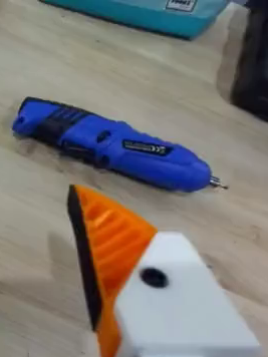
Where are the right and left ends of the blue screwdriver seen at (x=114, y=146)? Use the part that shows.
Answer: (x=227, y=188) and (x=18, y=111)
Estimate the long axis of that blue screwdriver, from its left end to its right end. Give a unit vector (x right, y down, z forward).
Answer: [0.89, 0.36, 0.30]
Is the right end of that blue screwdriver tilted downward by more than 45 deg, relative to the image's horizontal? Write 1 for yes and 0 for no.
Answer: 0
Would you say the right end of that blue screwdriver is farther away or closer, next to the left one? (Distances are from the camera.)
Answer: farther away
